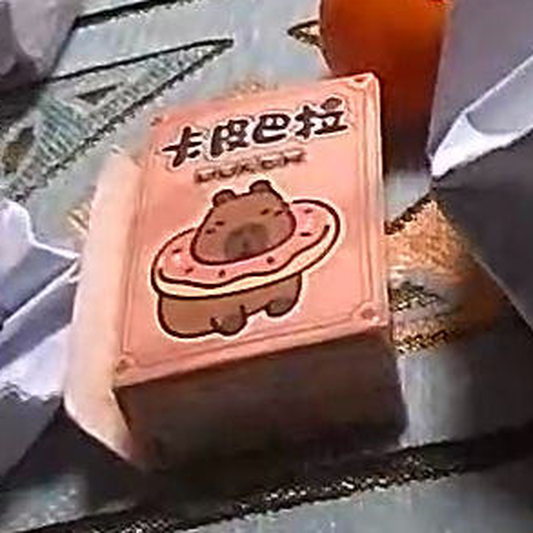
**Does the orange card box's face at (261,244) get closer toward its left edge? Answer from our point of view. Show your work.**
Normal (right, down, forward): (-0.24, -0.70, -0.68)
Result: no

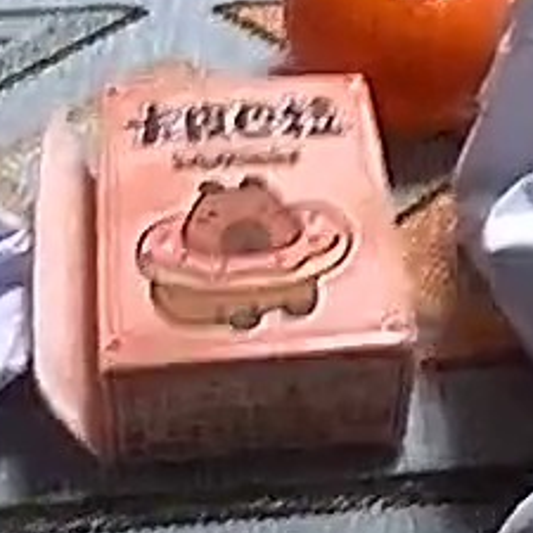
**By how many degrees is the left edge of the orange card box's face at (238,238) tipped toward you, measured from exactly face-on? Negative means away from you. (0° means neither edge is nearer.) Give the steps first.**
Normal (right, down, forward): (0.02, -0.72, -0.69)
Result: 0

